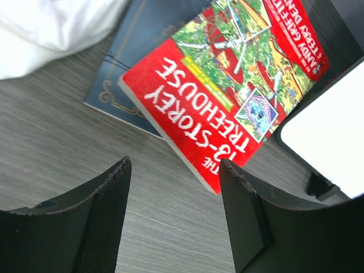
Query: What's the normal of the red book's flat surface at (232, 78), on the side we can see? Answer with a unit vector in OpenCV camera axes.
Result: x=0.38, y=0.05, z=-0.92
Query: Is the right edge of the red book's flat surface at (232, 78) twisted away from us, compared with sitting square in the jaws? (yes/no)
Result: yes
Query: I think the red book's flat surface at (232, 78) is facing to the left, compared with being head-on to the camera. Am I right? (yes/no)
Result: no
